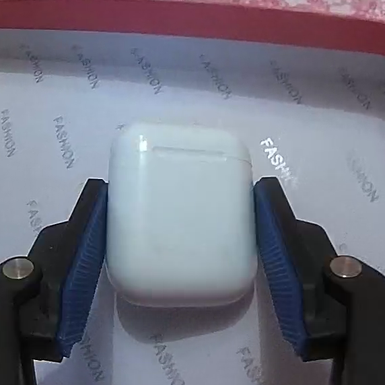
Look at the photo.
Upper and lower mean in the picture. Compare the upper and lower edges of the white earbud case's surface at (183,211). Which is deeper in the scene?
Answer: The upper edge.
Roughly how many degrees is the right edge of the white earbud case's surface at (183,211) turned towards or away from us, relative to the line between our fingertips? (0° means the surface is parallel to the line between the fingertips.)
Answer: Away from us by 7°.
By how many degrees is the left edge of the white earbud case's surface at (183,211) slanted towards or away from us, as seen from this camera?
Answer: Towards us by 7°.
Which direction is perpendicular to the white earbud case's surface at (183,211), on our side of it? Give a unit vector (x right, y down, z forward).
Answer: [0.14, -0.19, -0.97]
